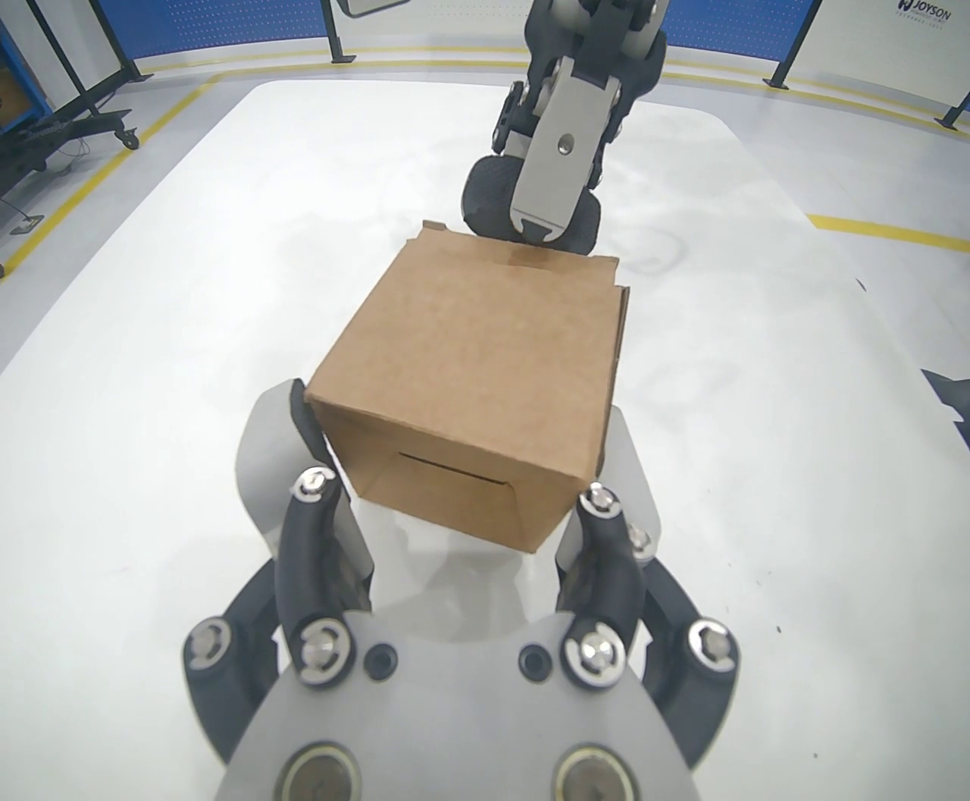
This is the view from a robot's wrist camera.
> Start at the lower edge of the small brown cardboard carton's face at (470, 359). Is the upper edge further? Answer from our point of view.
yes
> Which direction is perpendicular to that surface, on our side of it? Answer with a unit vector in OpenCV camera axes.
(0.08, -0.60, -0.79)
